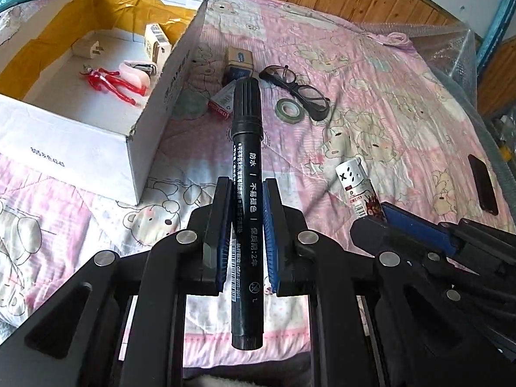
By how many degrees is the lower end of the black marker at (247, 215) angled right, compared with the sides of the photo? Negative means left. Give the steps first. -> Ends: lower (249, 350); upper (246, 76)
Result: 1
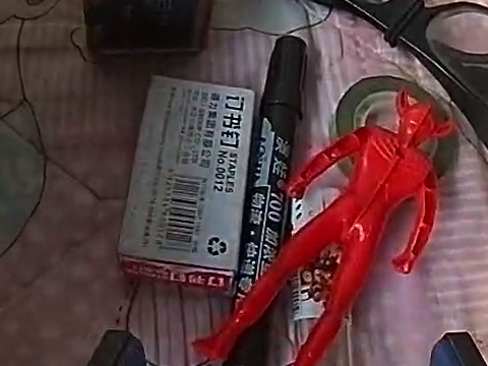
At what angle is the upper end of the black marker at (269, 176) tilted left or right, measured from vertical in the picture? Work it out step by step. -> Ends: upper (292, 35); lower (247, 318)
Result: 9° right
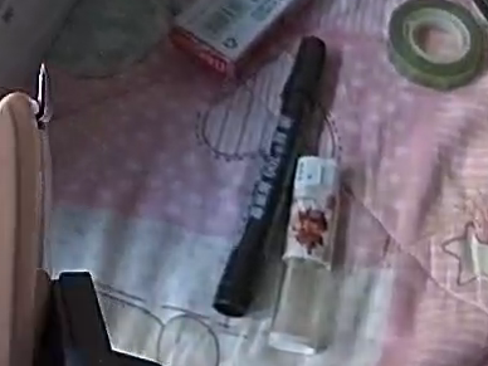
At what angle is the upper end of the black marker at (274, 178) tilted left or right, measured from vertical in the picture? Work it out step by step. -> Ends: upper (317, 38); lower (224, 315)
Result: 18° right
